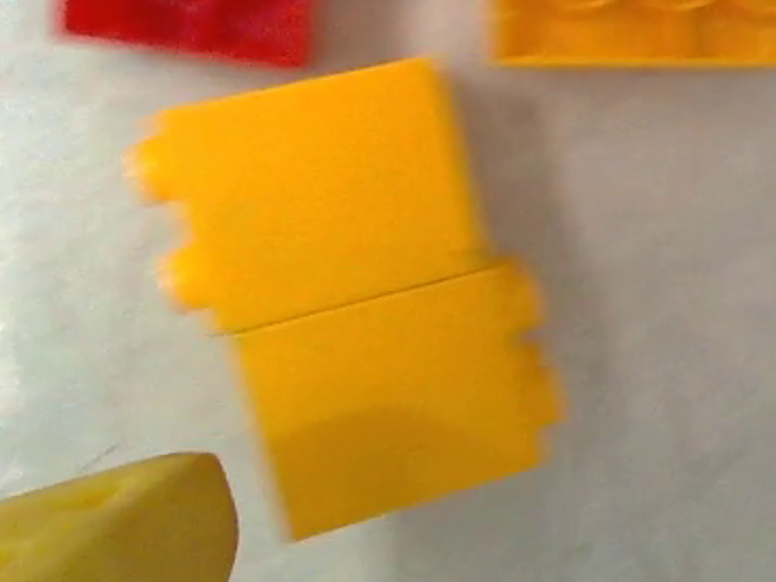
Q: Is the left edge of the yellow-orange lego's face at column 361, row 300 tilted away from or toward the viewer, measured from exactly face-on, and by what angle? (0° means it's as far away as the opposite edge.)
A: Away by 5°.
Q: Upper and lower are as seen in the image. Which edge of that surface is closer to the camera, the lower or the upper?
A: Upper.
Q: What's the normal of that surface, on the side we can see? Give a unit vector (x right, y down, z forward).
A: x=-0.06, y=0.17, z=-0.98
